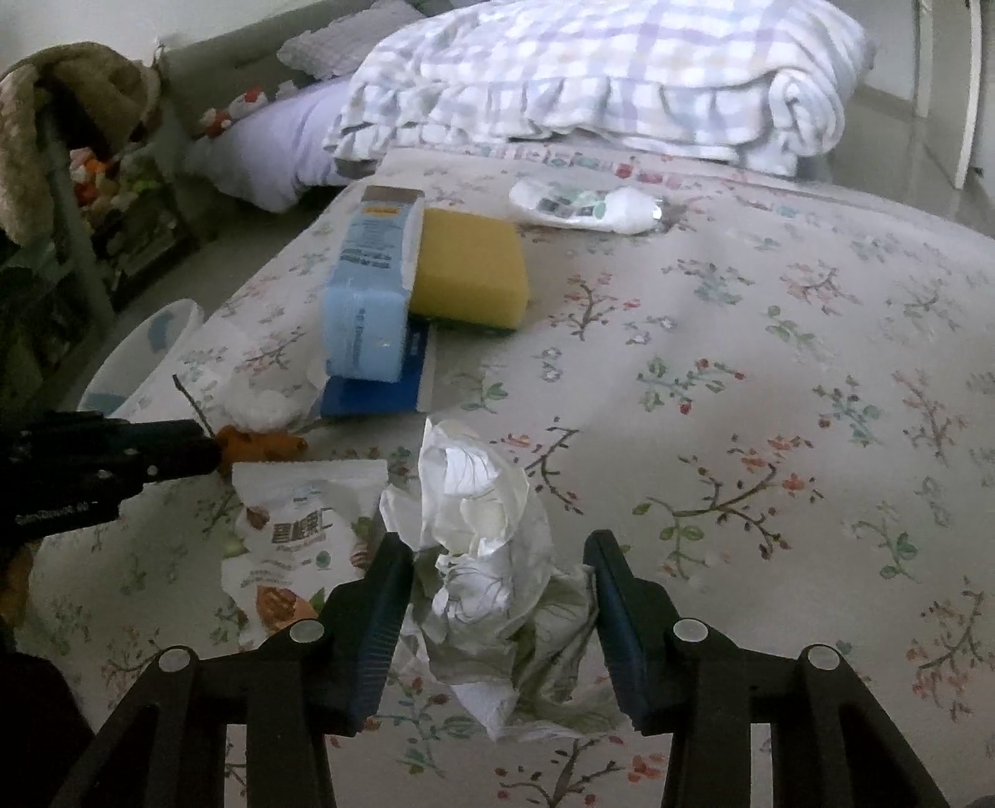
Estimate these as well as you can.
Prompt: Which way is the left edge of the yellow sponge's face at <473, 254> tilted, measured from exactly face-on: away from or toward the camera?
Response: Toward.

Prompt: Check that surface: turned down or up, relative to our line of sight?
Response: Up.

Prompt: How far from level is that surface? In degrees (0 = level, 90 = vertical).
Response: 25 deg.

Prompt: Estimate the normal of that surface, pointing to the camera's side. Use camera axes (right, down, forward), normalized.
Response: [0.25, -0.65, -0.72]

